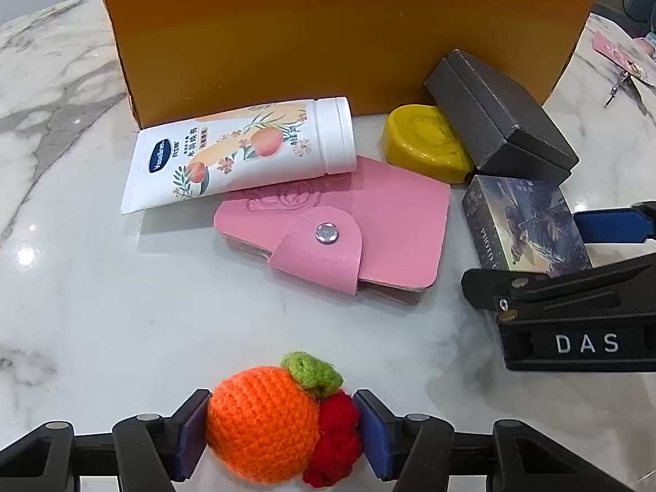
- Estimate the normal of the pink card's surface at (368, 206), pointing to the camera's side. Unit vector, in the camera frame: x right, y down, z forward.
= [0.05, -0.56, -0.83]
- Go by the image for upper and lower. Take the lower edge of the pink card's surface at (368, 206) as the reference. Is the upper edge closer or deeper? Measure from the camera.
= Deeper
